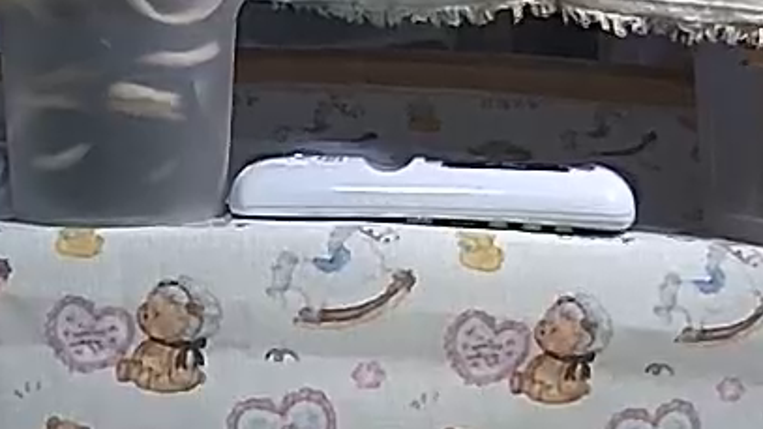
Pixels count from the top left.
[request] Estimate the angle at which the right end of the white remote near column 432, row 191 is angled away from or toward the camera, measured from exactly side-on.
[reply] 0 degrees.
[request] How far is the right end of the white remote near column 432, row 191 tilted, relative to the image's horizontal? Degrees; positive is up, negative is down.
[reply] -3
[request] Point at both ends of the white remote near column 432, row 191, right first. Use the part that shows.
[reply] column 634, row 204 and column 229, row 185
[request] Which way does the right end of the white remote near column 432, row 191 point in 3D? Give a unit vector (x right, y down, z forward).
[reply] x=1.00, y=0.03, z=-0.04
